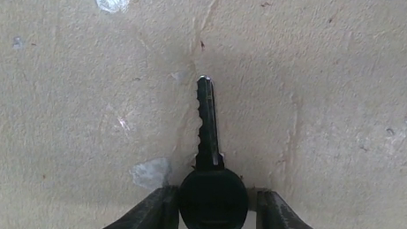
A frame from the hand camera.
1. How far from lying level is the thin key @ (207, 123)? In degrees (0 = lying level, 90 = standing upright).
4 deg
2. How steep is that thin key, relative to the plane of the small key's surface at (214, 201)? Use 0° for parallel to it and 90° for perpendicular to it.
3 deg
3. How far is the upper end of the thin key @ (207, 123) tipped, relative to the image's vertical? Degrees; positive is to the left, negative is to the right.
4
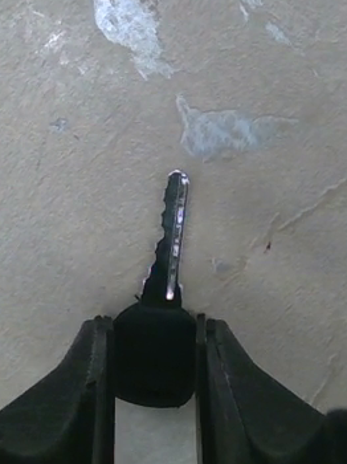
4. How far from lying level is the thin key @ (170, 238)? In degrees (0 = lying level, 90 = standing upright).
4 deg
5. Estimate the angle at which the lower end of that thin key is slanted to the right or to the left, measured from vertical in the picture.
to the left by 9 deg
